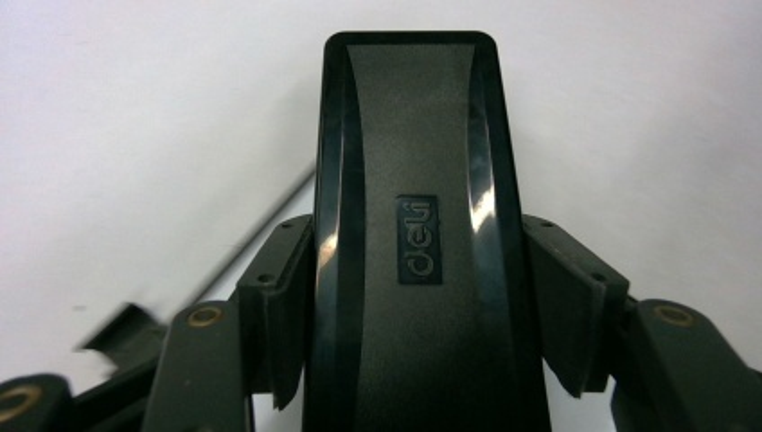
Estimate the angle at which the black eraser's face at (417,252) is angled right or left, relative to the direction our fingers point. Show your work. Normal (right, down, forward): x=0.00, y=-0.34, z=-0.94
Fingers: x=0.00, y=-0.30, z=0.95
Result: 0°
